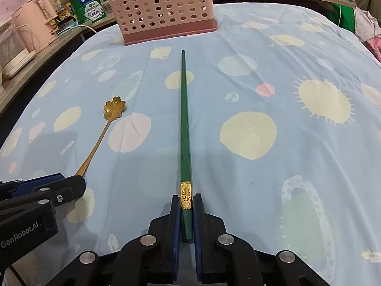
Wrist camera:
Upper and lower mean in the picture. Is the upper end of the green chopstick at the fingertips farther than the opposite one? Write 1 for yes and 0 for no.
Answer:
1
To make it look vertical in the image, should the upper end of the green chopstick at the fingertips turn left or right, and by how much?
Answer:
turn it 1° right
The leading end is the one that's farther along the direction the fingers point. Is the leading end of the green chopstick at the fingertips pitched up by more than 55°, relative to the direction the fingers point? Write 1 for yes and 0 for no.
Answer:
0
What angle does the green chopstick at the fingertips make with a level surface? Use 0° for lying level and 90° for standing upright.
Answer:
2°
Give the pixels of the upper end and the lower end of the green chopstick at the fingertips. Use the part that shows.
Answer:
(183, 50) and (187, 242)
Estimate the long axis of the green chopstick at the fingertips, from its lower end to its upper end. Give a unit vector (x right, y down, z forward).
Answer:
x=-0.04, y=-0.76, z=0.65
